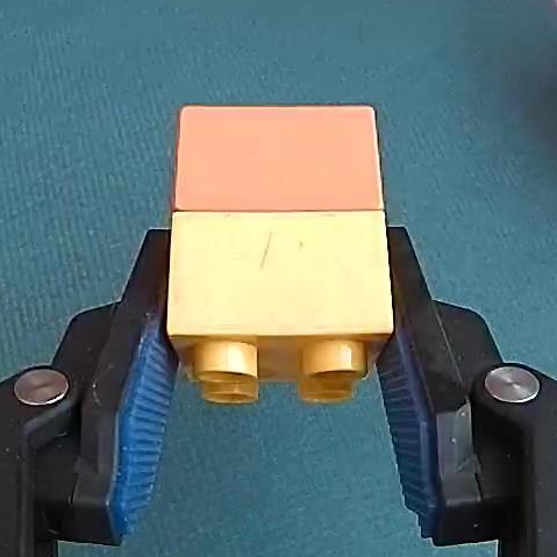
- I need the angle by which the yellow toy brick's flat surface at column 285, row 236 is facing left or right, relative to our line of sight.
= 3° right
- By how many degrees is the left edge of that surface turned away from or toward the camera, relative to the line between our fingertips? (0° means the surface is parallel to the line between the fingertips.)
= 2° toward the camera
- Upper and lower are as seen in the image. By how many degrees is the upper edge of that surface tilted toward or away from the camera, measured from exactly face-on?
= 25° away from the camera
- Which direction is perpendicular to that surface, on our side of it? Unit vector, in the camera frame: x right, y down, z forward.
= x=0.04, y=-0.36, z=-0.93
